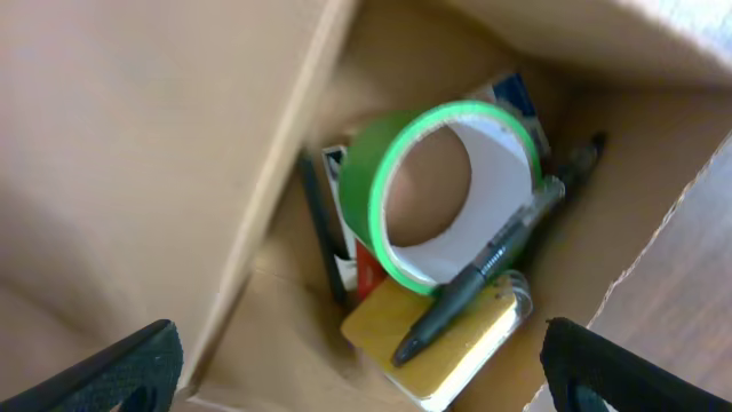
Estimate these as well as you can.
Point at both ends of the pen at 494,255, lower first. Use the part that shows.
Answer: 393,364 and 605,136
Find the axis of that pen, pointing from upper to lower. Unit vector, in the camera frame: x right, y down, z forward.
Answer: (-0.70, 0.71, -0.07)
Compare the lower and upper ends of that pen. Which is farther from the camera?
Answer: The upper end.
